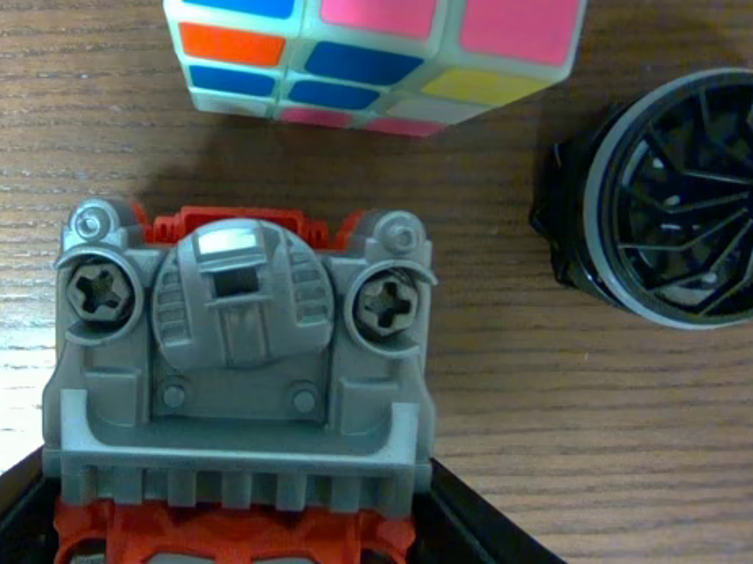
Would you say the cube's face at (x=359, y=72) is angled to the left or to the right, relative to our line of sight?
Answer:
Left
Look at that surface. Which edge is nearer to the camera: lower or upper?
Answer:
Upper
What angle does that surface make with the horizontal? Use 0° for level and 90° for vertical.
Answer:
90 deg
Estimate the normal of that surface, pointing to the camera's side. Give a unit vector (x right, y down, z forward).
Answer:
(-0.17, 0.98, 0.06)
